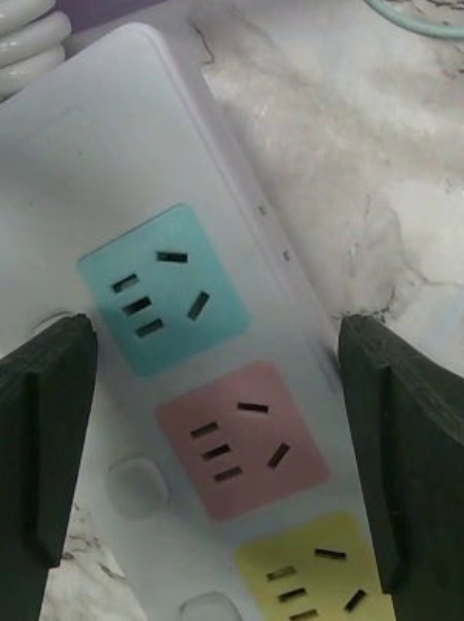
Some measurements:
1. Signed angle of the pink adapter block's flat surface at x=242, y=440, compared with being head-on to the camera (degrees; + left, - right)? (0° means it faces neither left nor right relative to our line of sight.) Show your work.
Normal (right, down, forward): [-0.20, 0.21, -0.96]
Result: 11
